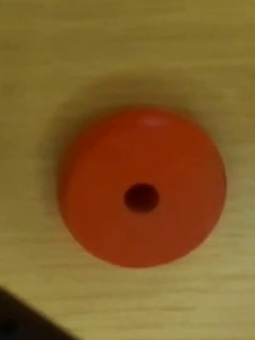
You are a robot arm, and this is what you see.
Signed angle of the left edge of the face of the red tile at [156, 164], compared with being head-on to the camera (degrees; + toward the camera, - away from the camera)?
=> 9
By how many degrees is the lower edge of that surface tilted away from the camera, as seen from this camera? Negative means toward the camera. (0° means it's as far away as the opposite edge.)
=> 24
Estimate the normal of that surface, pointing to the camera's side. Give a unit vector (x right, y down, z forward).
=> [0.12, 0.40, -0.91]
